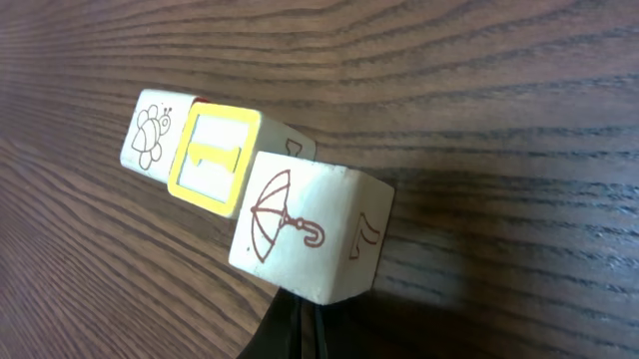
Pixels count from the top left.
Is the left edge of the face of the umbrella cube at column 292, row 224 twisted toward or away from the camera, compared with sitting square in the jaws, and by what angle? away from the camera by 27°
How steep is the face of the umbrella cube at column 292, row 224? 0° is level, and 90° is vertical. 2°
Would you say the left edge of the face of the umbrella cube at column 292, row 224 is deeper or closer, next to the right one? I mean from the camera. deeper
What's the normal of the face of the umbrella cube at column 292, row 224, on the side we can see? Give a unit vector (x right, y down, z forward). x=-0.45, y=-0.16, z=-0.88
